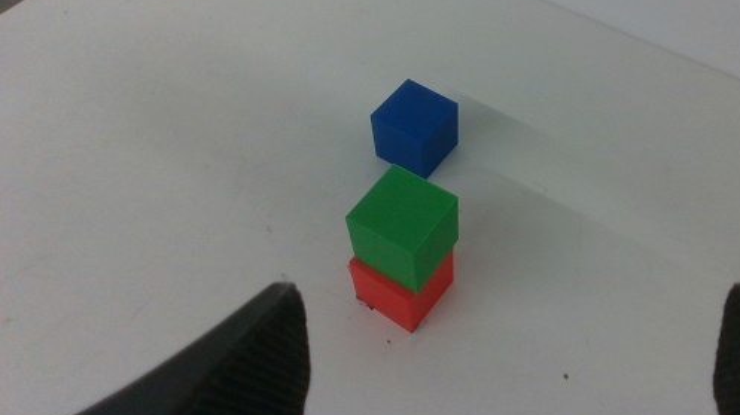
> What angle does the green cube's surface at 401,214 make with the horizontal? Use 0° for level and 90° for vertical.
3 degrees
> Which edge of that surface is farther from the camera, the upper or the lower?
upper
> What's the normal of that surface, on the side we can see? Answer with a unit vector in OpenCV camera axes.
(-0.08, -0.53, -0.84)
